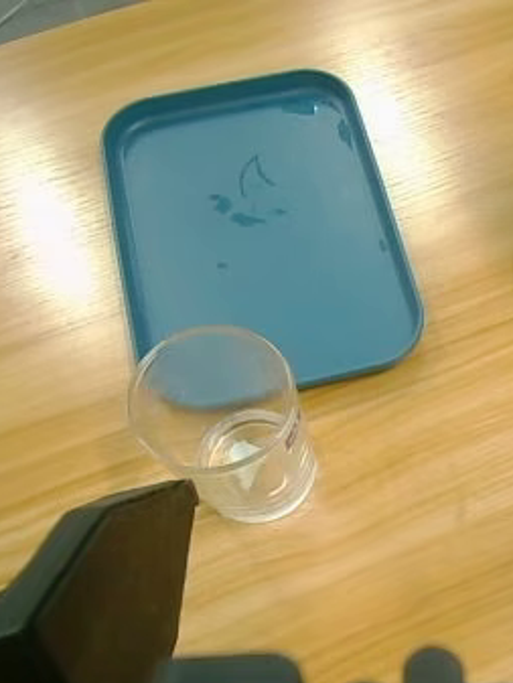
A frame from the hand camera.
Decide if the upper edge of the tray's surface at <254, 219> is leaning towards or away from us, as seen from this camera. Away from us.
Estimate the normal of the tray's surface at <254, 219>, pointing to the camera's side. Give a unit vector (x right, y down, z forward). [-0.21, -0.54, -0.81]
